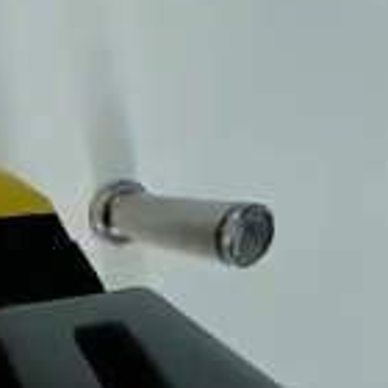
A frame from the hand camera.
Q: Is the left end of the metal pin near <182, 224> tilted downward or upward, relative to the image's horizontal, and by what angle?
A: 11° up
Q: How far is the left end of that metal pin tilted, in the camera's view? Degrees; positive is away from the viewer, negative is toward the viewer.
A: 60
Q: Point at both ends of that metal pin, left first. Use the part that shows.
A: <90, 204> and <272, 239>
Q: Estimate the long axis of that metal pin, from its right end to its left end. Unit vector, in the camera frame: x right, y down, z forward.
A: [-0.54, -0.08, 0.84]
